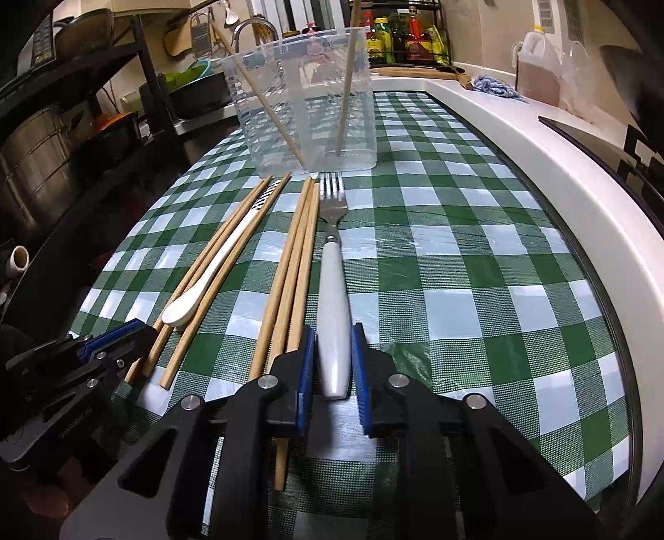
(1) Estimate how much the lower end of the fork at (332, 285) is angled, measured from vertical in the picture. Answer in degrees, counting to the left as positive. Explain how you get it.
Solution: Ends: lower (332, 399); upper (332, 172)
Result: 0
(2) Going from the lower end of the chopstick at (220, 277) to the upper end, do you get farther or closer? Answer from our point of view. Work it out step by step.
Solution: Ends: upper (290, 173); lower (164, 388)
Axis, lower to upper (right, down, forward): x=0.23, y=-0.74, z=0.63
Result: Farther.
